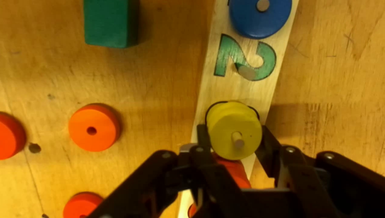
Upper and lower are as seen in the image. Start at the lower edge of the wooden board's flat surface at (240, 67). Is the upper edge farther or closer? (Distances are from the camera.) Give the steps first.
Normal (right, down, forward): (0.02, 0.32, -0.95)
Result: Closer
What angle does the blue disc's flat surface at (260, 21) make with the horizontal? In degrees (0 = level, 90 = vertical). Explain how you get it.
Normal (right, down, forward): (-0.01, 0.28, -0.96)
Up: (0.04, 0.33, -0.94)
Result: 4 degrees
